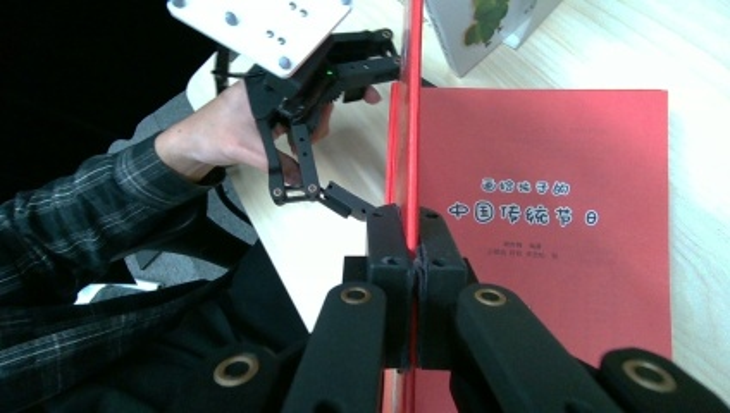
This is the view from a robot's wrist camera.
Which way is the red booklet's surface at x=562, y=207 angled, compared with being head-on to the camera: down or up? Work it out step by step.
Normal (right, down, forward): (-0.13, -0.19, -0.97)
Result: Up
